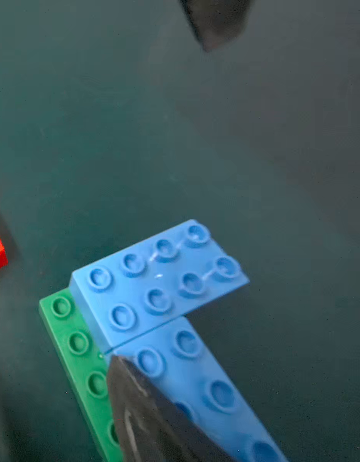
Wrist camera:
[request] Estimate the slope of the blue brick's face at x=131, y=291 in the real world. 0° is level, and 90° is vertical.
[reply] 1 deg
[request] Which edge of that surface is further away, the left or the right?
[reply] right
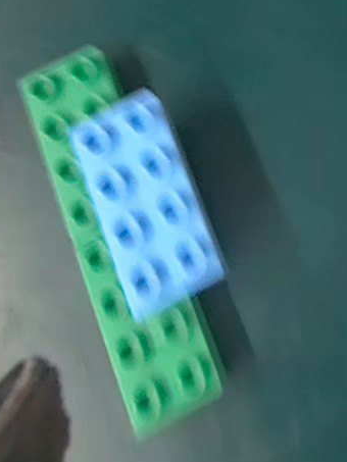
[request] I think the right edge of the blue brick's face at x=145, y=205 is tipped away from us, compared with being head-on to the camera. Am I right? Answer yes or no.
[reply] no
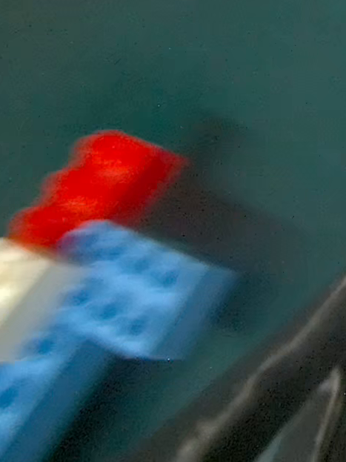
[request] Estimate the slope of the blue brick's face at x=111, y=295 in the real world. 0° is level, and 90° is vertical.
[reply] 6 deg
